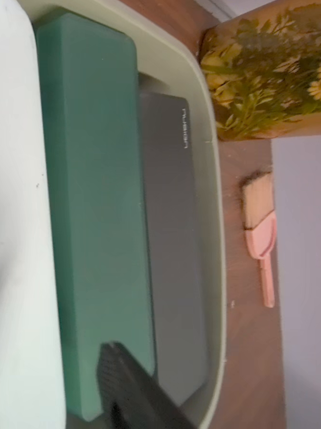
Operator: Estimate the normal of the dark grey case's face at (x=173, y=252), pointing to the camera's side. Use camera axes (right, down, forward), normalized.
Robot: (0.88, 0.04, -0.47)
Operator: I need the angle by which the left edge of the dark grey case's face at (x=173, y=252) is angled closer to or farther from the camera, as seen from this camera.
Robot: 64 degrees closer.
